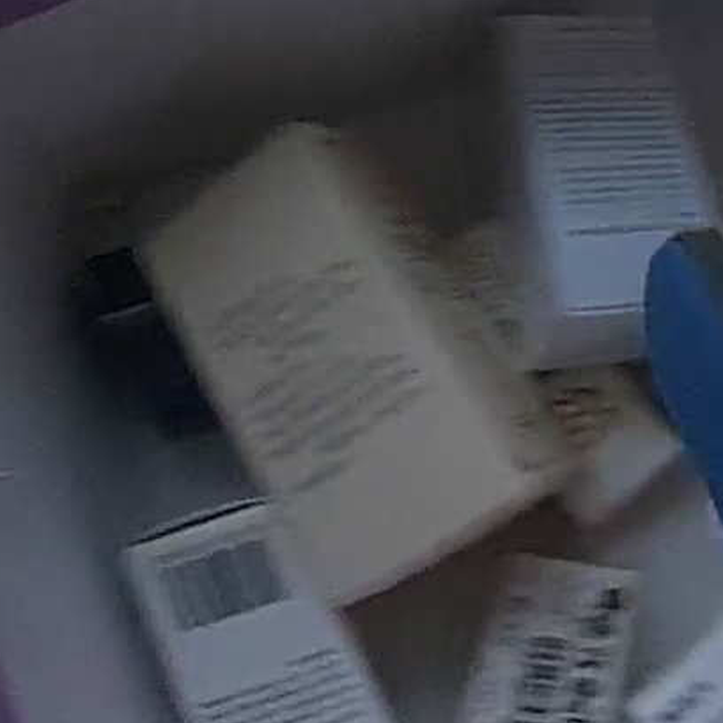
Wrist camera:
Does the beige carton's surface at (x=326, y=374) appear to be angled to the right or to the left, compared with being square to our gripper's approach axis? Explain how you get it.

Normal (right, down, forward): x=-0.41, y=0.03, z=-0.91
Fingers: x=-0.05, y=-0.60, z=0.80
Result: left

